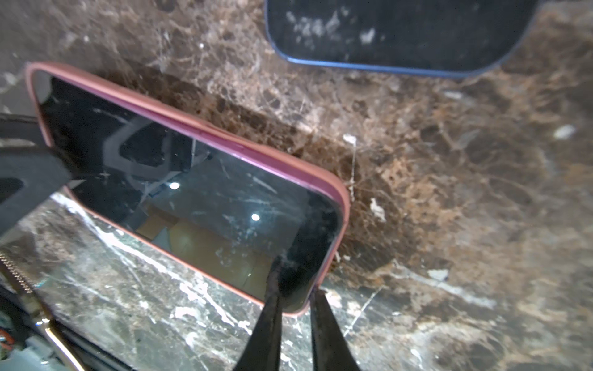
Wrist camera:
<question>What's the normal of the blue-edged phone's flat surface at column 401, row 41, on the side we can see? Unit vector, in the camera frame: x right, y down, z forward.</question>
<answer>x=-0.27, y=0.35, z=-0.90</answer>
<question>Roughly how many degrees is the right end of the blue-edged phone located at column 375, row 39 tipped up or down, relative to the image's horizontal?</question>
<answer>Down by 3 deg</answer>
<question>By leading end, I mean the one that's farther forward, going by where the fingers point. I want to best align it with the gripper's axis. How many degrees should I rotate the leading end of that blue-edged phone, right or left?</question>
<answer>Turn it right by 73 deg</answer>
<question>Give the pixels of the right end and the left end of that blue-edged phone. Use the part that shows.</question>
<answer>column 518, row 47 and column 265, row 33</answer>
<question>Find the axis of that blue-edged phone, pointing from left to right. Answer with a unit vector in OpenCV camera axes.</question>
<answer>x=0.96, y=0.20, z=-0.22</answer>
